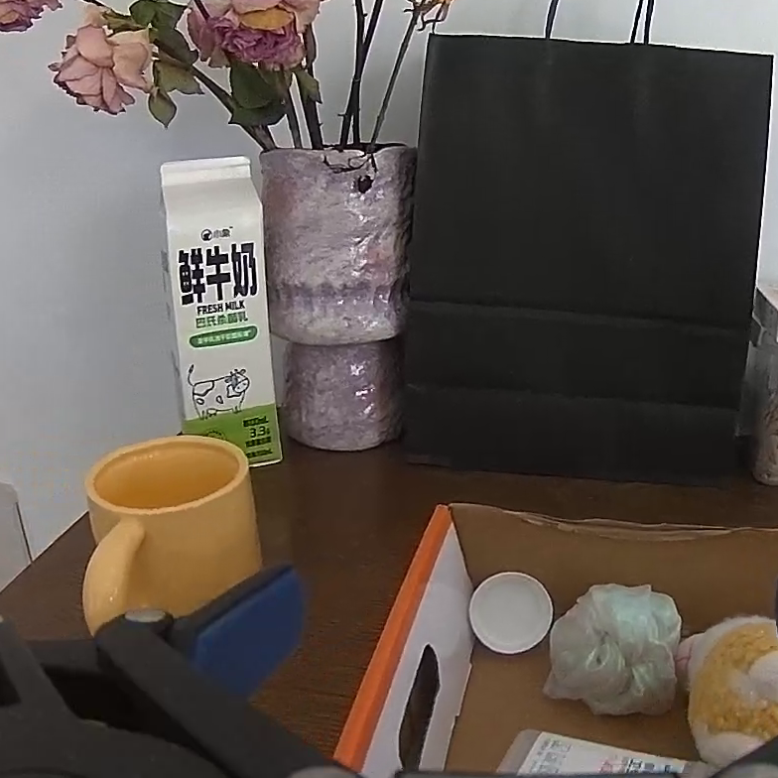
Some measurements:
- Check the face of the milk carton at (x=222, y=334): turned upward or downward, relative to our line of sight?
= Downward
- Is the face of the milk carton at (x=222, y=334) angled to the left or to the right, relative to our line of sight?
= To the right
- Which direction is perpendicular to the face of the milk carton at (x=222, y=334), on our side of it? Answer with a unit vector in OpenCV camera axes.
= x=0.39, y=0.28, z=-0.88
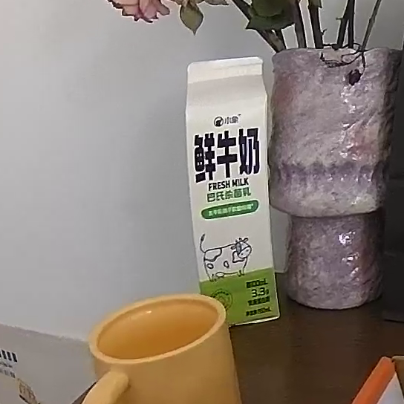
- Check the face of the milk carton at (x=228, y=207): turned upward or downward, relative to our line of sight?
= Downward
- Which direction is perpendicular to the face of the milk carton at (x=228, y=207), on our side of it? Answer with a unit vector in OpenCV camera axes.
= x=0.02, y=0.17, z=-0.98
